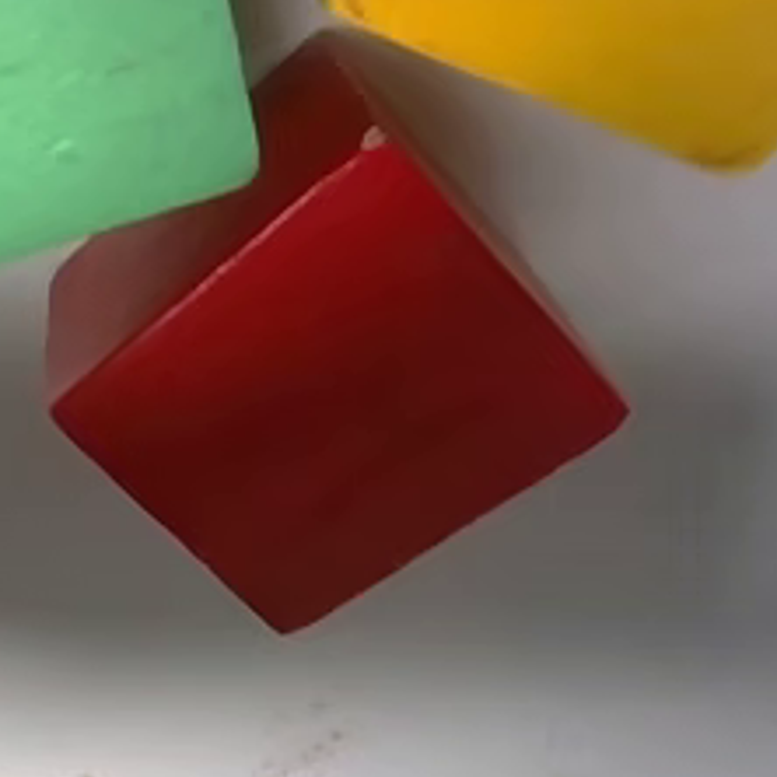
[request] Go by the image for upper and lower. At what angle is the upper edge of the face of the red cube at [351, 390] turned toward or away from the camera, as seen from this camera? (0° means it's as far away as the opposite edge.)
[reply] 27 degrees toward the camera
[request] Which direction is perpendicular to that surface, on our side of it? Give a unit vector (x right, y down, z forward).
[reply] [0.19, 0.44, -0.88]
